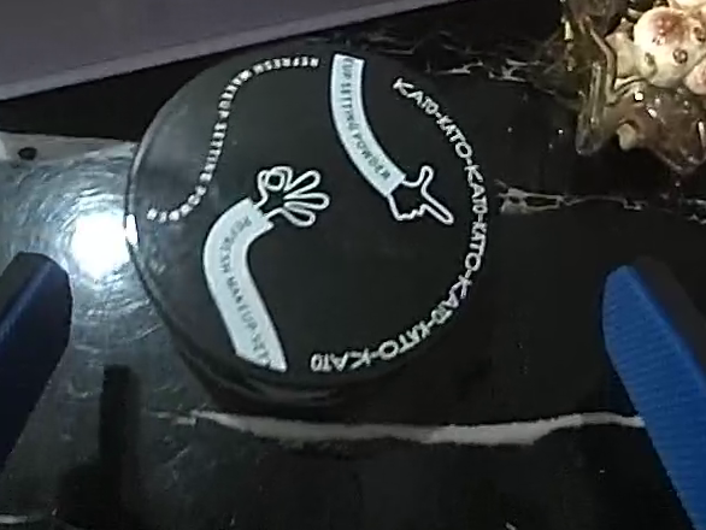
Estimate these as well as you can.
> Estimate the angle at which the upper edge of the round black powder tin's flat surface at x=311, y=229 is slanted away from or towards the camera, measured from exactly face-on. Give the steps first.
Normal (right, down, forward): (0.13, -0.29, -0.95)
Result: 19° away
